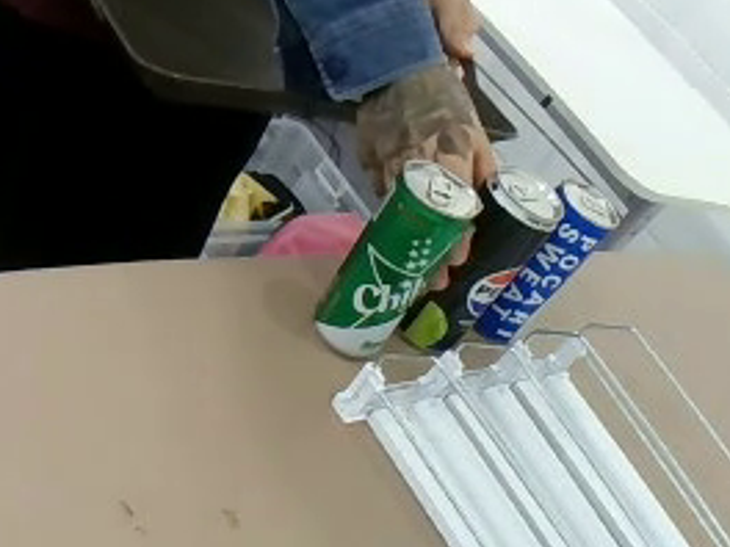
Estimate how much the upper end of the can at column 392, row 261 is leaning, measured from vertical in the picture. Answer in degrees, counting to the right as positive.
33
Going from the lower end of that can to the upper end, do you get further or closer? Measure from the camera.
closer
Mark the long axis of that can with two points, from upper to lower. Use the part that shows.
column 450, row 173 and column 336, row 350
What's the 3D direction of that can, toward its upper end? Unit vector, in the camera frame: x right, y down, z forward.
[0.44, -0.72, -0.54]
